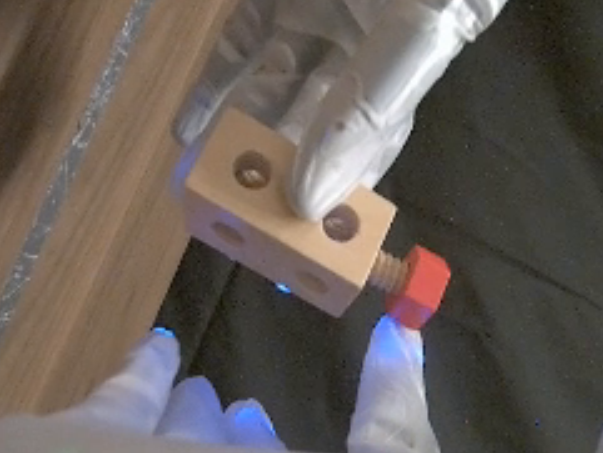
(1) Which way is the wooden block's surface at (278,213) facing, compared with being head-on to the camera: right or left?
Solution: right
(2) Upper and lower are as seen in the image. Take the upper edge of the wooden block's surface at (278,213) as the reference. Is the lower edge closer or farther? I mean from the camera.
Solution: closer
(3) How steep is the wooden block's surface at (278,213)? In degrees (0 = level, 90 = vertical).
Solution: 82°
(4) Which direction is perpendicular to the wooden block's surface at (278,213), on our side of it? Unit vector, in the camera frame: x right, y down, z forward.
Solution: (0.18, -0.37, -0.91)
